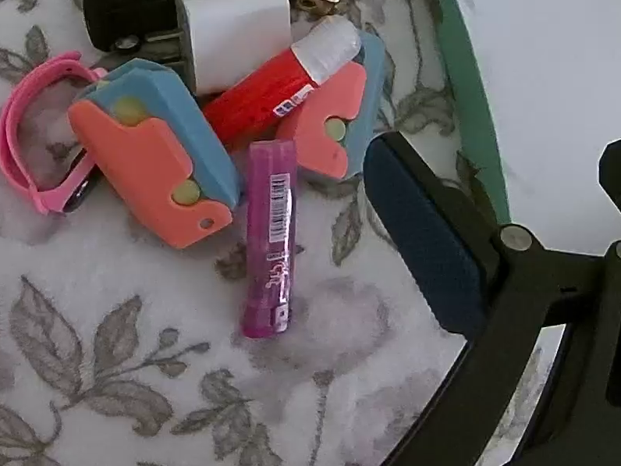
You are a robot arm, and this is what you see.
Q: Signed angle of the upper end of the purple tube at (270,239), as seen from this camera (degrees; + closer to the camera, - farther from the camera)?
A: 18
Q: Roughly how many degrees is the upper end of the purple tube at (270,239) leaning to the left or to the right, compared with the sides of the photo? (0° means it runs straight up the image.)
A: 1 deg right
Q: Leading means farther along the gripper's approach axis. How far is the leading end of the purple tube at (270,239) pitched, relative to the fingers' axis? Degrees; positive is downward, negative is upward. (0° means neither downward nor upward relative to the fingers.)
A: -62
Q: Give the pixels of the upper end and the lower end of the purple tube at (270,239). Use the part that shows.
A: (271,140) and (266,338)
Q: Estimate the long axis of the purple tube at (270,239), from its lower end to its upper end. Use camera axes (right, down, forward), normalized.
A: [0.00, -0.96, -0.28]
